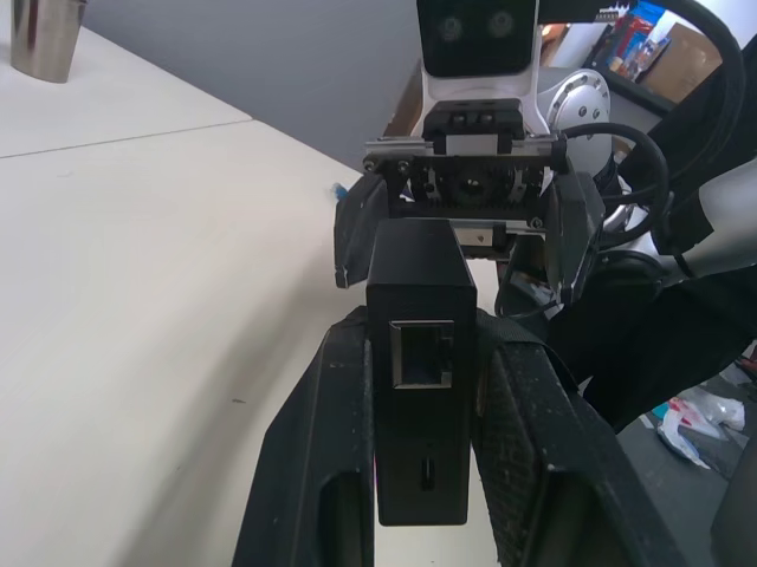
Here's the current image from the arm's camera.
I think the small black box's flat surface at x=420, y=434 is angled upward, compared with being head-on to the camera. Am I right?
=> no
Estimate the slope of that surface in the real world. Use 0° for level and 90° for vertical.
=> 84 degrees
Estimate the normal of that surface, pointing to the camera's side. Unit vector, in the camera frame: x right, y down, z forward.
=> x=-0.12, y=0.30, z=-0.95
